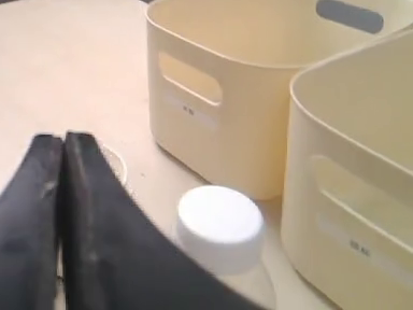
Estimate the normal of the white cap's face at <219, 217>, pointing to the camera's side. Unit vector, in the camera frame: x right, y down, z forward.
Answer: [0.07, -0.83, -0.55]
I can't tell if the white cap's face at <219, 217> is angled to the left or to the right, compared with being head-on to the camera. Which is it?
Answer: Right.
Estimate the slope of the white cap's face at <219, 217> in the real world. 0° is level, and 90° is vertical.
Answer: 1 deg.
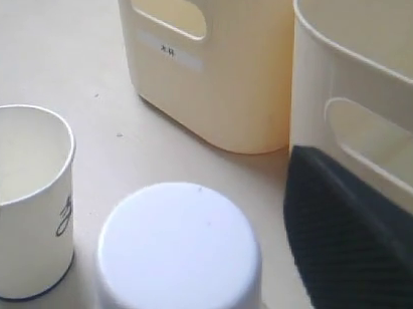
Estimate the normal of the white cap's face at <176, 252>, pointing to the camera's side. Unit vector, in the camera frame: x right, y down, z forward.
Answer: [0.01, -0.76, -0.65]
